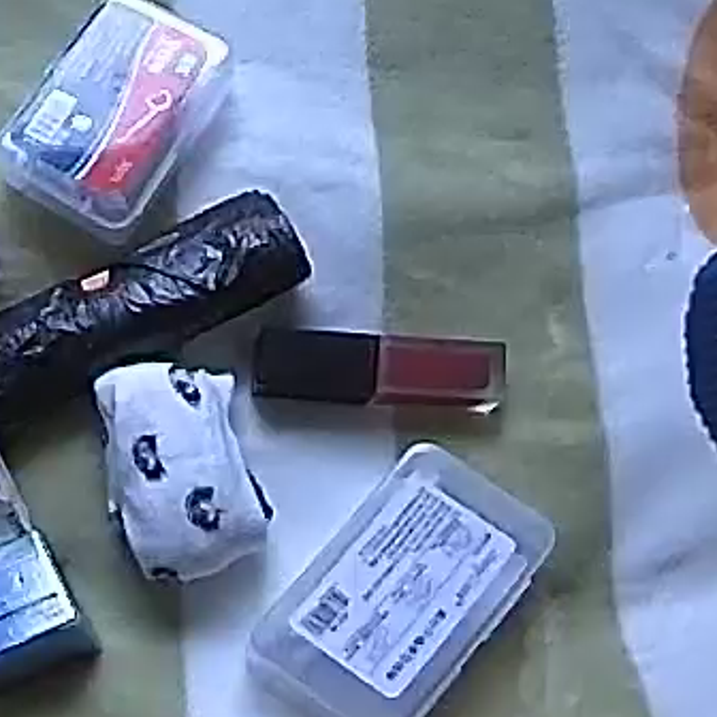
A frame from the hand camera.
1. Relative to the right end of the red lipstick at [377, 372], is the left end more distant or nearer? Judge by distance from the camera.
Nearer
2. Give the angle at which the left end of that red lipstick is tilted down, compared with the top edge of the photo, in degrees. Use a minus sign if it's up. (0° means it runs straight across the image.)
-6
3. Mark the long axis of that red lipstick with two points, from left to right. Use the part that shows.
[250, 357] and [505, 383]
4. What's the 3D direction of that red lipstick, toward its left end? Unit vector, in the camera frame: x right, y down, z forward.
x=-0.98, y=-0.12, z=-0.13
